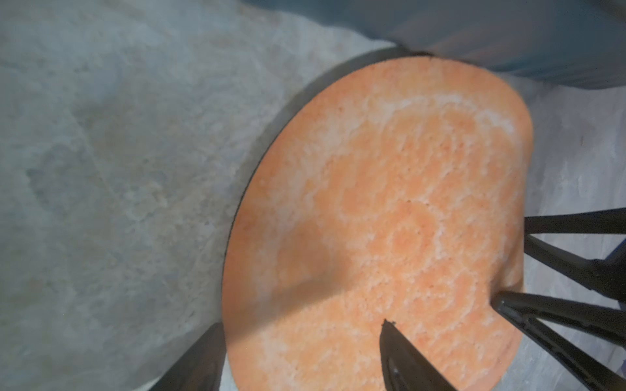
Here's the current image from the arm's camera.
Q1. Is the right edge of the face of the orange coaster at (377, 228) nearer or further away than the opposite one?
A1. Further away.

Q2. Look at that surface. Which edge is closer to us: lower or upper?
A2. Upper.

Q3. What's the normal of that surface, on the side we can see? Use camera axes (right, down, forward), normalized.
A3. [0.36, 0.13, -0.92]

